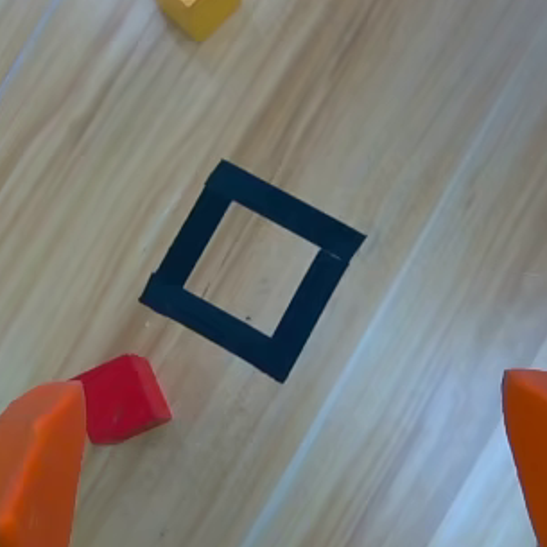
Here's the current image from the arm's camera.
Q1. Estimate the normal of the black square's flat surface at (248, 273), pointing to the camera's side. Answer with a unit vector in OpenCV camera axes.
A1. [-0.09, -0.22, -0.97]

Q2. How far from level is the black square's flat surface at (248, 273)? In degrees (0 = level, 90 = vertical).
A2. 0 degrees

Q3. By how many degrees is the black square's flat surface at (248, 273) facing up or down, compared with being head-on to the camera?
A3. Up by 13 degrees

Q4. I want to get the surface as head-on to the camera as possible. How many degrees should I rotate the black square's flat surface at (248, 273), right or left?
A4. Turn it right by 7 degrees

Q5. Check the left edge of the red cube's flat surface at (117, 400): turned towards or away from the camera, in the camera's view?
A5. Away

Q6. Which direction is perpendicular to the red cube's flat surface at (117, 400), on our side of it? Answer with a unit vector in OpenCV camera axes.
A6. [-0.10, -0.20, -0.98]

